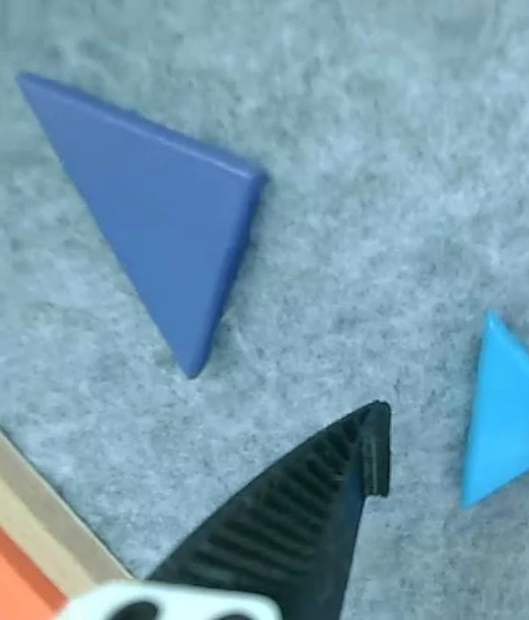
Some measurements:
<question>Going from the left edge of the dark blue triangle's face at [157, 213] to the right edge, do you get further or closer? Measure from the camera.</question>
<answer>closer</answer>
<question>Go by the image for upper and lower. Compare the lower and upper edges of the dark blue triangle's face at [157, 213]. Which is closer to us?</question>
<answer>the upper edge</answer>
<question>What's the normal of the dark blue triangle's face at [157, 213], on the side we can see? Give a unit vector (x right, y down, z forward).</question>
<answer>x=-0.30, y=0.33, z=-0.90</answer>
